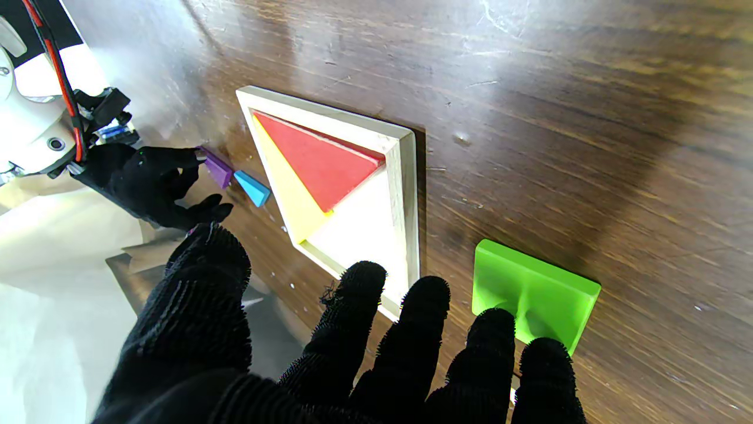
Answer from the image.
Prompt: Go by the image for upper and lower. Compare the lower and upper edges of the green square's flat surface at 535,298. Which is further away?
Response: lower

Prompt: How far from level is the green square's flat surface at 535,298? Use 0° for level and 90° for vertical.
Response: 1°

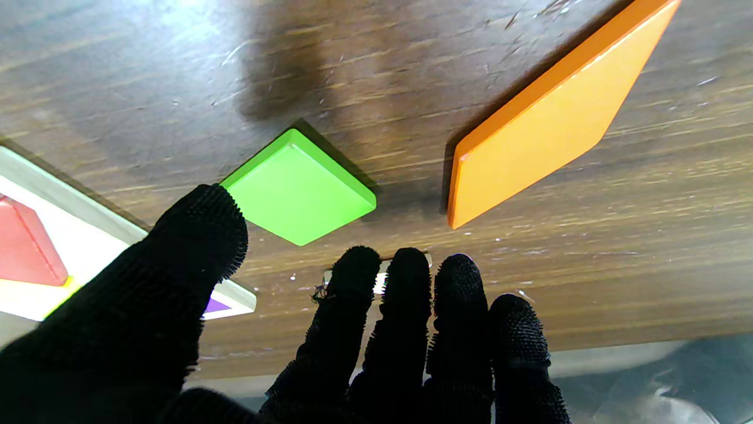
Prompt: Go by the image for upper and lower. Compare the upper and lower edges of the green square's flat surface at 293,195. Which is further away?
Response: lower

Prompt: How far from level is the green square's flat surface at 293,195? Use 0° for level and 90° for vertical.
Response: 0°

